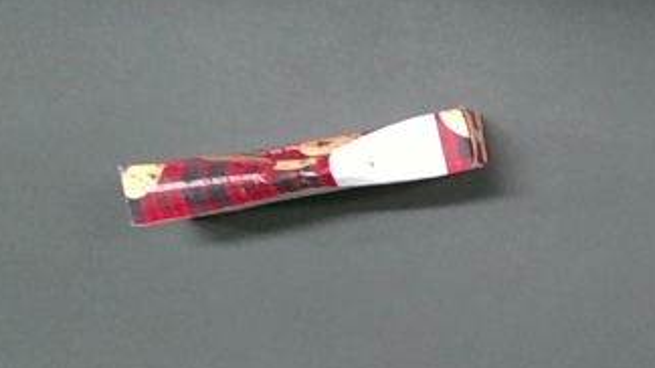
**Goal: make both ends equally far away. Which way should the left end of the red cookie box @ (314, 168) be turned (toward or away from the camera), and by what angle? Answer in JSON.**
{"turn": "toward", "degrees": 17}

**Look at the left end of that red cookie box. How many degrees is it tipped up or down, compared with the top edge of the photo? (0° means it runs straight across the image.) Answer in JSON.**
{"direction": "down", "degrees": 10}

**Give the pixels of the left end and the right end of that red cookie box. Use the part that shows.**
(125, 203) and (486, 137)

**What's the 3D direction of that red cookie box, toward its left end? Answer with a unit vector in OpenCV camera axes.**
[-0.94, 0.19, 0.28]

